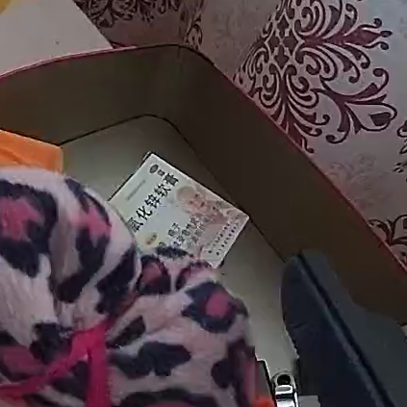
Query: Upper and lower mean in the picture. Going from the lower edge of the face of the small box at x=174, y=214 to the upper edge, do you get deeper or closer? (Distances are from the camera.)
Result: deeper
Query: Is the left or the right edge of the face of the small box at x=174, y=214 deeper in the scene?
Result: the right edge
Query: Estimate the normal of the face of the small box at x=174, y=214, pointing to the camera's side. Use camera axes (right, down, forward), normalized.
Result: [0.35, -0.53, -0.77]
